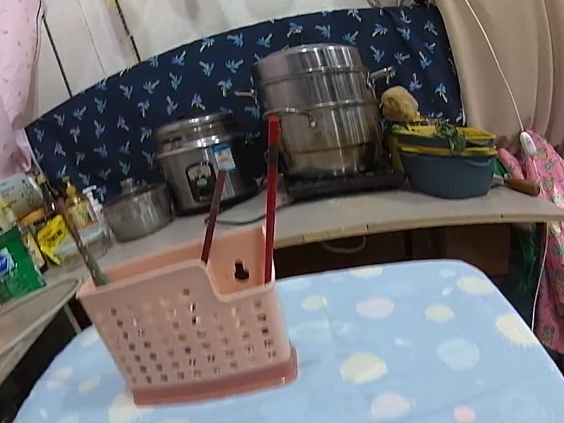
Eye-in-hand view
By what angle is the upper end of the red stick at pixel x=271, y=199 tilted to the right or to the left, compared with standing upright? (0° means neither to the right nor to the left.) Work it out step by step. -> Ends: upper x=274, y=115; lower x=267, y=283
Axis, lower to upper (right, down, forward): (0.07, -0.90, -0.43)
Up: (-0.23, -0.94, -0.25)
Result: 16 deg to the right
